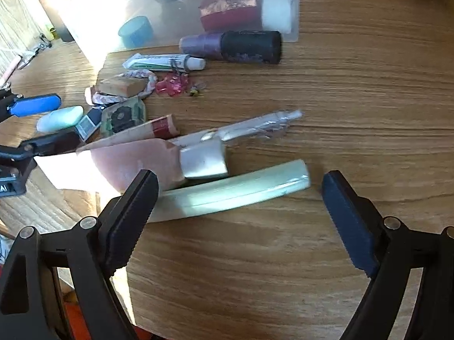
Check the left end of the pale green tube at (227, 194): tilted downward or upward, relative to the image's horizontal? down
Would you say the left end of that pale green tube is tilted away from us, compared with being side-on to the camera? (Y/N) Y
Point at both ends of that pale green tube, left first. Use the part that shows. (146, 210) and (308, 171)
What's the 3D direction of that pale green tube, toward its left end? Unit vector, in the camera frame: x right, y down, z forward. x=-0.96, y=0.25, z=0.13
